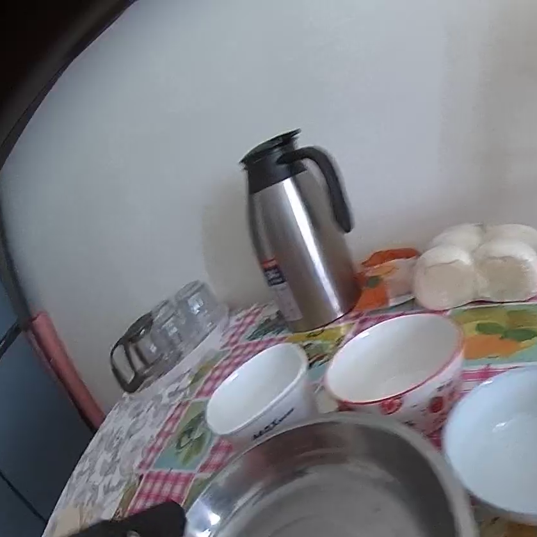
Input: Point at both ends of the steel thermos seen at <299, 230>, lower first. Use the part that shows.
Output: <326, 325> and <280, 134>
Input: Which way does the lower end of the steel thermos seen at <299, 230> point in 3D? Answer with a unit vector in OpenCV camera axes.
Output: (0.34, 0.93, 0.14)
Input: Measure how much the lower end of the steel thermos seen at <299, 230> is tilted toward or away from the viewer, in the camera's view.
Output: 5 degrees away from the viewer
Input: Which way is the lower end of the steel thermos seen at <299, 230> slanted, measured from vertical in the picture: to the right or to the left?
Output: to the right
